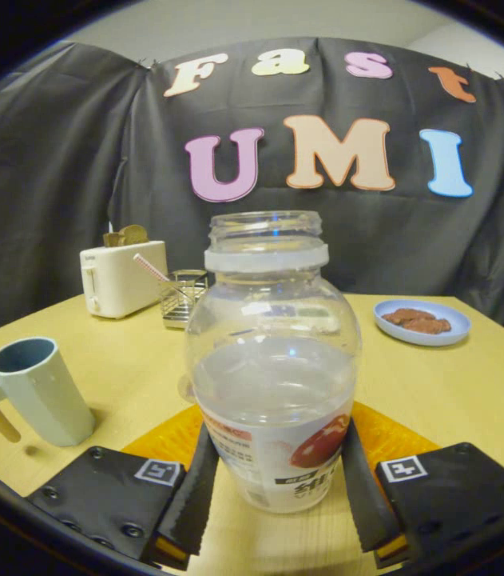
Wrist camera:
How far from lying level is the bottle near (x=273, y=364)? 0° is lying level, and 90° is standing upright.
72 deg
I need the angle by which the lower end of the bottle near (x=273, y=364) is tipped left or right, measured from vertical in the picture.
Right by 5 deg
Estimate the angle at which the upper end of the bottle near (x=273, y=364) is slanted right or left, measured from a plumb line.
Left by 3 deg
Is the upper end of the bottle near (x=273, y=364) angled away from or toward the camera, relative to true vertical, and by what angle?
Away from the camera by 18 deg
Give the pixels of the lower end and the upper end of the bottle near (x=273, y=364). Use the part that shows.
(x=288, y=512) and (x=263, y=211)
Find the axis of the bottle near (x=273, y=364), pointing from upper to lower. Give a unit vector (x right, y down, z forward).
[0.06, 1.00, -0.01]
